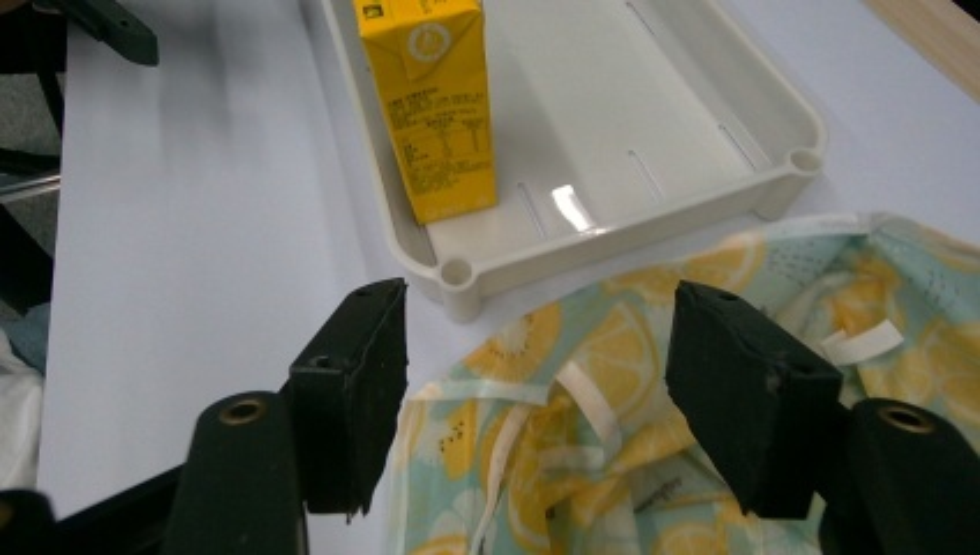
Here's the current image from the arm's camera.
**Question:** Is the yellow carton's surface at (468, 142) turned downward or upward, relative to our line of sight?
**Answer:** downward

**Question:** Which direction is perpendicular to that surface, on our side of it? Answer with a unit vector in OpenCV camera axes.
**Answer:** (0.27, 0.82, -0.50)

